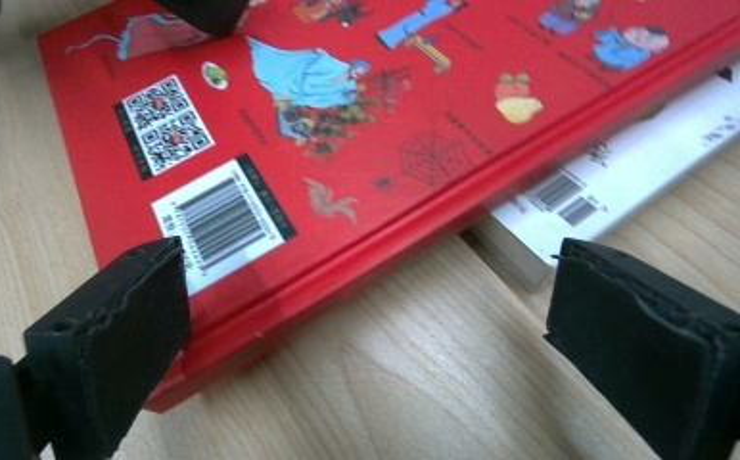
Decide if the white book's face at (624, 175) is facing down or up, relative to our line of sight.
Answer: Up
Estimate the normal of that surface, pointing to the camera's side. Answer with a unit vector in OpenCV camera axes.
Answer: [-0.02, -0.47, -0.88]
